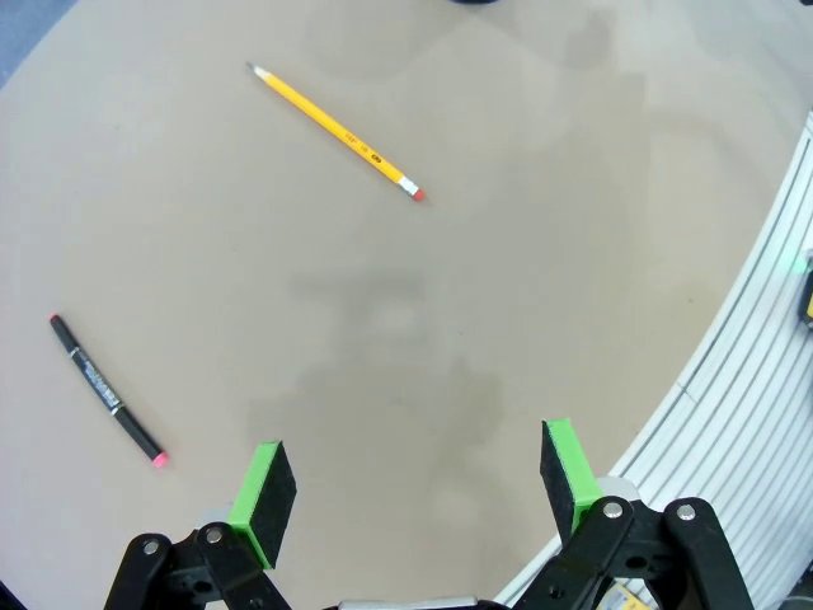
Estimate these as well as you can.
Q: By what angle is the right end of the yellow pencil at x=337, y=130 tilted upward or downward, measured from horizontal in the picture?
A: 37° down.
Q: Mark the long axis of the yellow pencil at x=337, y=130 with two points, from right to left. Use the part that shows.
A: x=423, y=198 and x=249, y=65
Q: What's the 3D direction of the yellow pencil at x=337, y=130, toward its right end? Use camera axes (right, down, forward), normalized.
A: (0.77, 0.64, 0.04)
